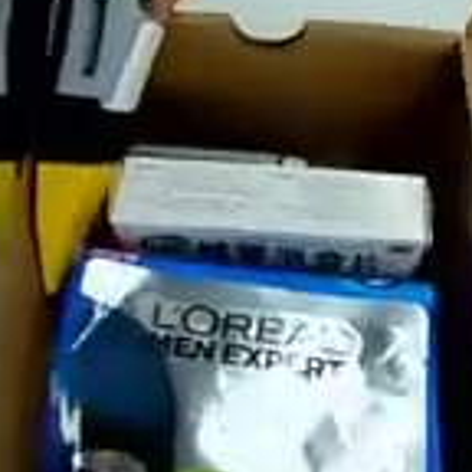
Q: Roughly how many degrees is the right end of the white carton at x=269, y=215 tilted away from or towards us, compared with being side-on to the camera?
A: 2° towards.
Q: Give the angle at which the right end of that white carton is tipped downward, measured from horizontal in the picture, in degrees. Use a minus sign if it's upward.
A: 7
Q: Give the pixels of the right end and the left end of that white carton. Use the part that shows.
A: x=432, y=235 and x=108, y=193
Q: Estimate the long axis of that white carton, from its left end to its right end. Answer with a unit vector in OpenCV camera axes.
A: (0.99, 0.12, -0.07)
